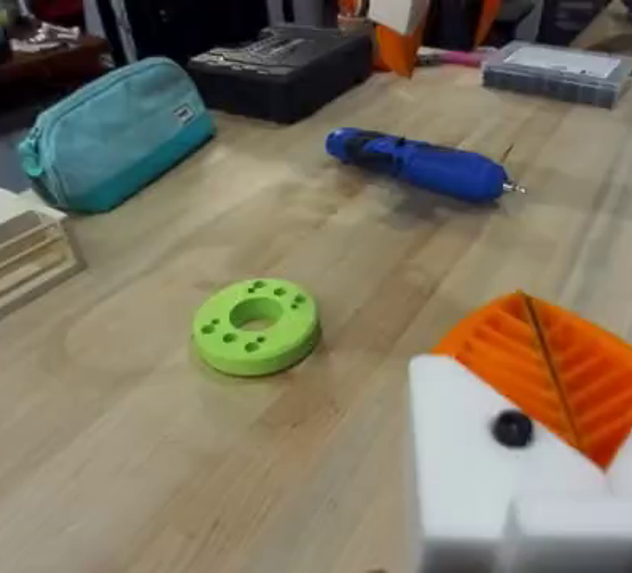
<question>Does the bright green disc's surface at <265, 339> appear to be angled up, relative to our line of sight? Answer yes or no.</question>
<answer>yes</answer>
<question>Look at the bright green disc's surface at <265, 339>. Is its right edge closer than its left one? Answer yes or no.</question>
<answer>yes</answer>
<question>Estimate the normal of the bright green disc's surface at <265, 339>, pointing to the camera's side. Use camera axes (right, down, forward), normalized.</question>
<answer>x=-0.09, y=-0.79, z=-0.61</answer>
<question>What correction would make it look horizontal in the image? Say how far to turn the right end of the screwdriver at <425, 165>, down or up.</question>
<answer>turn it 15° up</answer>
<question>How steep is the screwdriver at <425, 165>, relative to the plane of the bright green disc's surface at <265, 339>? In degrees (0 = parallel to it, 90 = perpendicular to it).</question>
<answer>1°</answer>
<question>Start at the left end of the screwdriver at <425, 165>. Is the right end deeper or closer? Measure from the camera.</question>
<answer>closer</answer>
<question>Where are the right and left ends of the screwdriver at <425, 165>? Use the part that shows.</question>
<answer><524, 192> and <327, 138></answer>
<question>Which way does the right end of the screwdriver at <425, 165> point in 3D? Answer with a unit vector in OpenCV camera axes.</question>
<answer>x=0.76, y=0.33, z=-0.56</answer>
